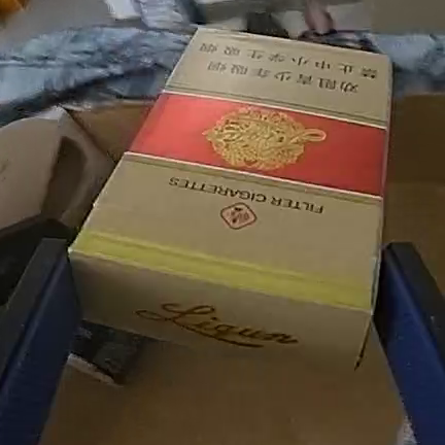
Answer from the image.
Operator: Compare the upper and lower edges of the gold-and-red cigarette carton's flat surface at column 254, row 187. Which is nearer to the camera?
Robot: Lower
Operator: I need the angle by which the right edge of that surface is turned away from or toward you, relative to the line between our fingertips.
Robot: Toward by 1°
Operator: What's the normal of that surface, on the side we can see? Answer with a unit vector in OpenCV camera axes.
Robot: (-0.01, -0.67, -0.74)
